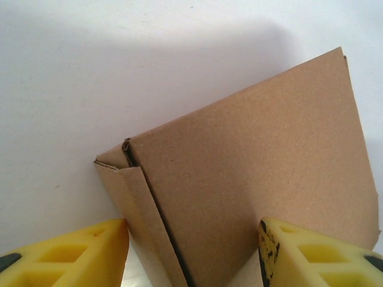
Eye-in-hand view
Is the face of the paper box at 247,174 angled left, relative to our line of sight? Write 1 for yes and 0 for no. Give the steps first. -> Normal (right, down, forward): [0.55, -0.01, -0.83]
Result: 0
